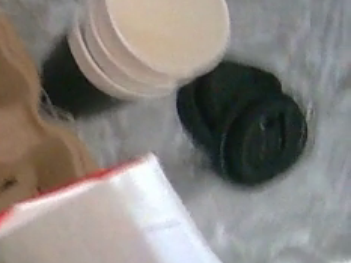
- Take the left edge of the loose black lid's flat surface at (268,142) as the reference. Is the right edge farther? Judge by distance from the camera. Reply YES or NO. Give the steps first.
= Normal (right, down, forward): x=0.65, y=0.19, z=-0.74
Result: YES
